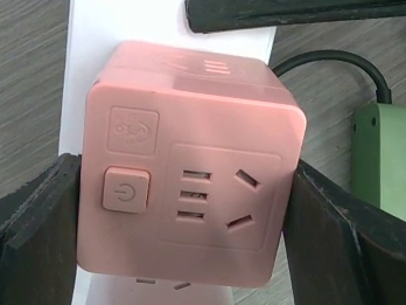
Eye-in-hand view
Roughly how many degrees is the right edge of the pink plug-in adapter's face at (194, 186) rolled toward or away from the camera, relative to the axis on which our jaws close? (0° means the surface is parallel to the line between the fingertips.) 0°
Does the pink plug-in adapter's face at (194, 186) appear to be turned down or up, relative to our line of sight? Down
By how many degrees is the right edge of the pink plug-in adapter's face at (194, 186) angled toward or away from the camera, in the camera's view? Away from the camera by 1°
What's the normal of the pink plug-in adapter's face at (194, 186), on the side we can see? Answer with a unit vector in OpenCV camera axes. (0.04, 0.34, -0.94)
